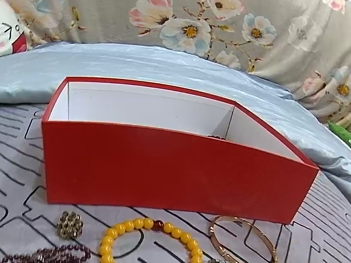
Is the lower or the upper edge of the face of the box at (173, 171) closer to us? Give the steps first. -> Normal (right, down, forward): (0.24, 0.41, -0.88)
Result: The upper edge.
